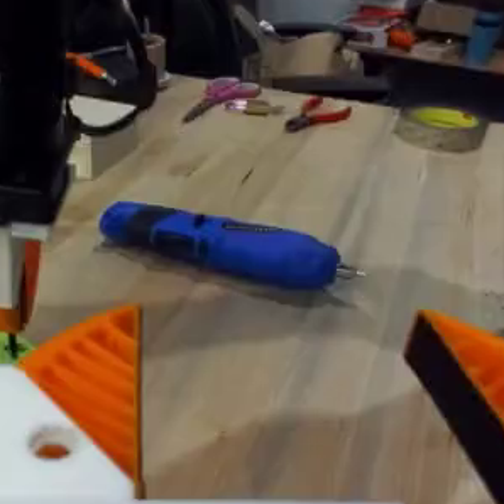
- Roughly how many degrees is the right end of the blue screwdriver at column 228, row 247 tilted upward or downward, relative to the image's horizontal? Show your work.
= Ends: right column 363, row 279; left column 101, row 216
Result: Downward by 14°
